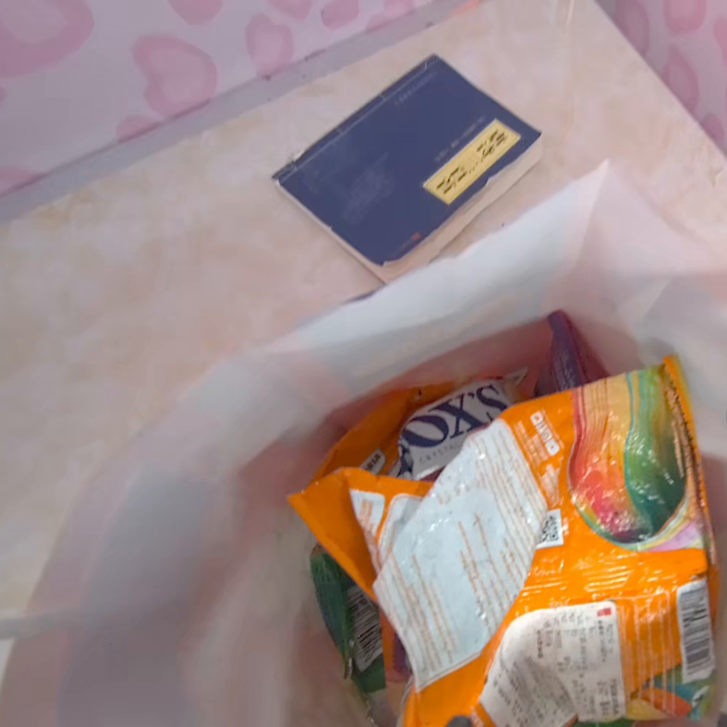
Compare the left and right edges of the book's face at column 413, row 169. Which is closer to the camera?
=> The right edge.
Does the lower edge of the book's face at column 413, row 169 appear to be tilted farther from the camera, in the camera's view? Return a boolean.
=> False
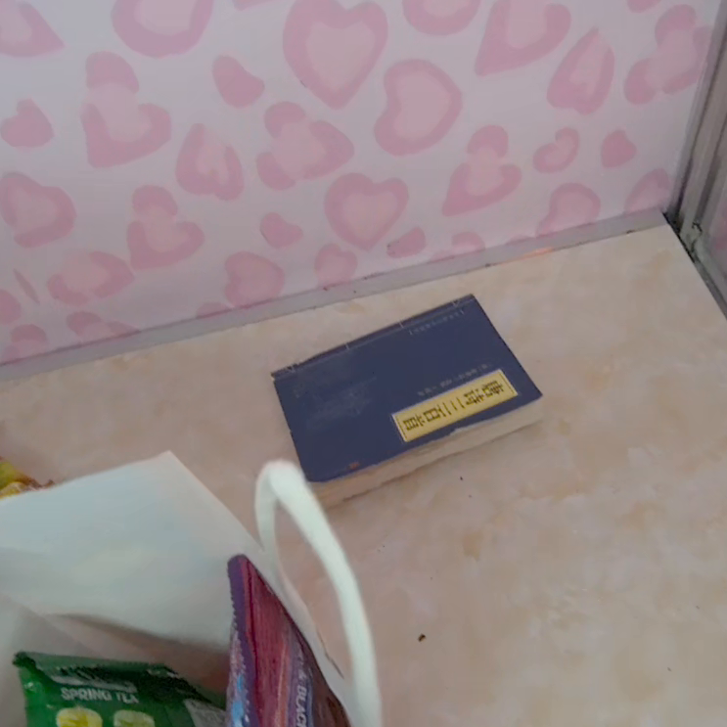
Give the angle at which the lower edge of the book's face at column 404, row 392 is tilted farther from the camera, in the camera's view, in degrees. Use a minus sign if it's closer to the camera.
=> -42
